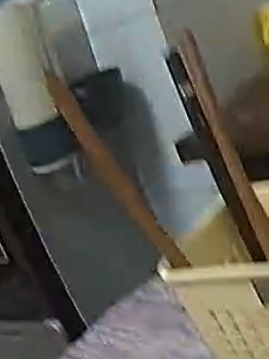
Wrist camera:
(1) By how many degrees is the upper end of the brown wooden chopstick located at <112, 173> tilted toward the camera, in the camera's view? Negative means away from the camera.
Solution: 8
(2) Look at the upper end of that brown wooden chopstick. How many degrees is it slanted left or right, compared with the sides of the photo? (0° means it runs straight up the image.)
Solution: left by 35°
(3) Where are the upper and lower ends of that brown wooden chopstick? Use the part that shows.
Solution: <46, 74> and <183, 270>
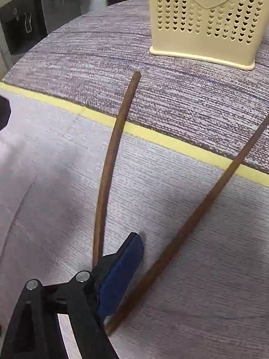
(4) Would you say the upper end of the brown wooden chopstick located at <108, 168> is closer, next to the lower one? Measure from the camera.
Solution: no
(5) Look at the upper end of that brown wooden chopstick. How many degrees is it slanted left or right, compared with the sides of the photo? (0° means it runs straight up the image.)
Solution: right by 12°
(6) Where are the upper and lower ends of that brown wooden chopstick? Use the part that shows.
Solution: <137, 71> and <96, 268>
